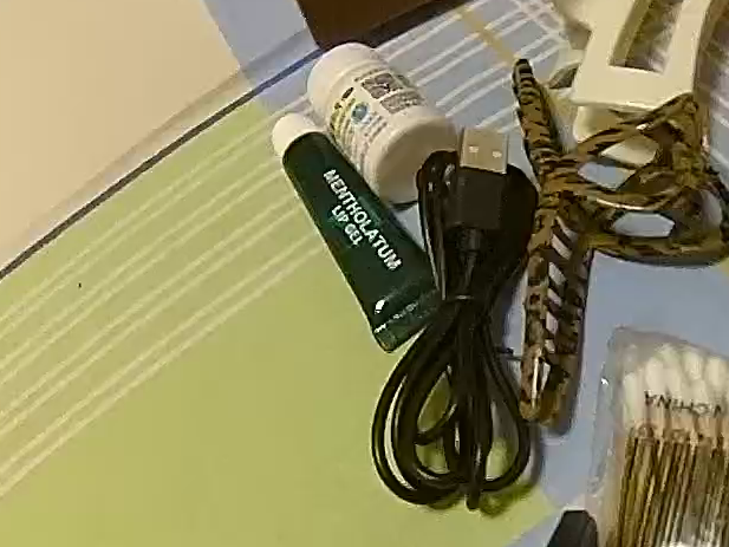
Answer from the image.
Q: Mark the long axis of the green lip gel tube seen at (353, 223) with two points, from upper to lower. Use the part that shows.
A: (283, 116) and (427, 329)
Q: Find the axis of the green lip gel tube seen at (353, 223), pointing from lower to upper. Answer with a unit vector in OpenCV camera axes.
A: x=-0.48, y=-0.69, z=0.54
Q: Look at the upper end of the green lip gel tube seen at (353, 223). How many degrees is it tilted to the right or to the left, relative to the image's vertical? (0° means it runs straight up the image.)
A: Left by 34 deg.
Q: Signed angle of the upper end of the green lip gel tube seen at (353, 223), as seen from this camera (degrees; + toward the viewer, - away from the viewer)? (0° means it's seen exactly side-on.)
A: -36
